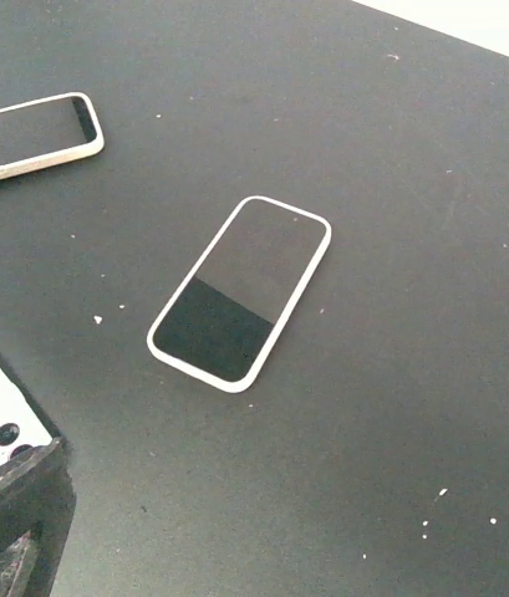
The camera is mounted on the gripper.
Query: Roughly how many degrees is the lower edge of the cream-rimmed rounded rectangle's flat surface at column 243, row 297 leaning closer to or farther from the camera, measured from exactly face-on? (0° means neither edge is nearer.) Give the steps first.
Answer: Normal (right, down, forward): x=-0.04, y=-0.53, z=-0.85
Result: 32° closer to the camera
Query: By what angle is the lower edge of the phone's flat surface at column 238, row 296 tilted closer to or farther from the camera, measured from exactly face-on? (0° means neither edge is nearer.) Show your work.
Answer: Normal (right, down, forward): x=-0.04, y=-0.53, z=-0.85
Result: 32° closer to the camera
